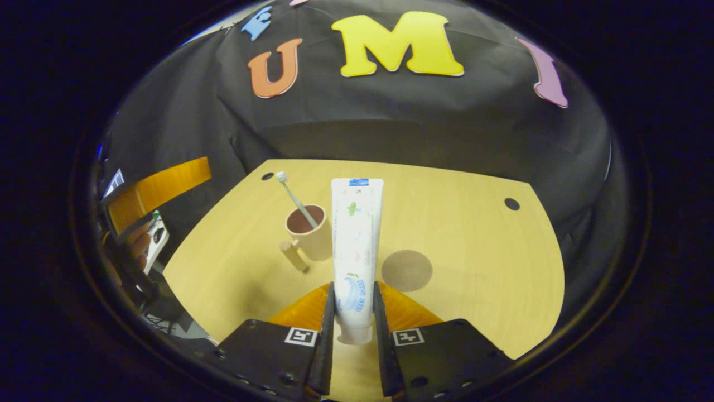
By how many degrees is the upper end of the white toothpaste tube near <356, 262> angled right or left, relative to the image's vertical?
right by 1 degree

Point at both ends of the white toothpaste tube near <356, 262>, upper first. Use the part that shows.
<357, 178> and <355, 345>

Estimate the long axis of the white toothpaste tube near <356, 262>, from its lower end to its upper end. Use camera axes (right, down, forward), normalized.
(0.02, -1.00, 0.00)

